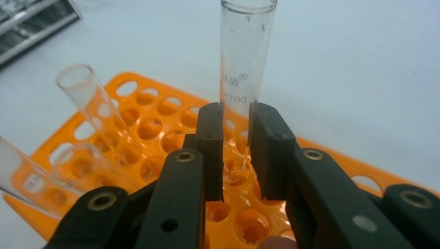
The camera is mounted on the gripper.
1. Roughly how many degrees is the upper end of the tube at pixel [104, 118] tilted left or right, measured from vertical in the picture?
36 deg left
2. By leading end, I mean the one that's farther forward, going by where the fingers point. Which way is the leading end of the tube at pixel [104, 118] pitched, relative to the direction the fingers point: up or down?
down
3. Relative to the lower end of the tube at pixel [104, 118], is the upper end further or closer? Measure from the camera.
closer
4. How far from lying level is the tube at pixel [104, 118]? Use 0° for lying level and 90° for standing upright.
85 deg
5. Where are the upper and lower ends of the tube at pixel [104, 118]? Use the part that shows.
[67, 67] and [136, 162]
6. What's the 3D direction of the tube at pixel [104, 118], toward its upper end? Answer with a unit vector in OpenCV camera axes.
[-0.02, -0.58, -0.82]
